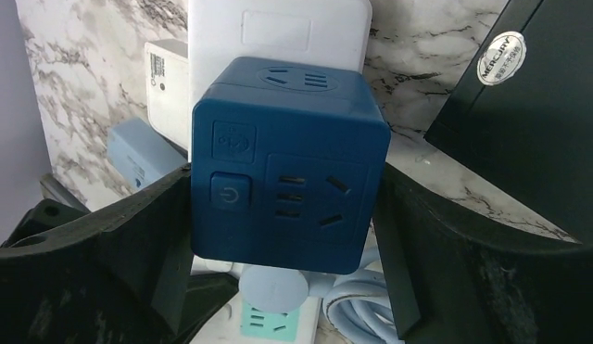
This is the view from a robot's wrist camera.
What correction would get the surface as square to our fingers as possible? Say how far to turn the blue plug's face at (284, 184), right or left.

turn it right by 1°

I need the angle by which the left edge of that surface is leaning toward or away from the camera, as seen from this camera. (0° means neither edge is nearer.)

away by 4°

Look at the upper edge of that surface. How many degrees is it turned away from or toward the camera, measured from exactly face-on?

toward by 28°

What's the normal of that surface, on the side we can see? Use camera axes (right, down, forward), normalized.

(-0.03, 0.44, -0.90)

